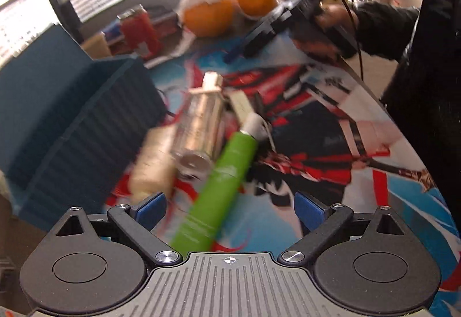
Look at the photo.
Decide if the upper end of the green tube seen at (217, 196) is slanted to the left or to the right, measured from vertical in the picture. To the right
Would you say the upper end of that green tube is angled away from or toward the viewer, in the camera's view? Away from the viewer
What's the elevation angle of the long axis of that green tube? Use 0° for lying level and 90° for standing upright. 1 degree
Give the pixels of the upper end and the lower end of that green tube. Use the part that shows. (248, 134) and (185, 256)
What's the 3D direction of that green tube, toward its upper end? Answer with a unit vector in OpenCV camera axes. x=0.42, y=-0.81, z=0.40
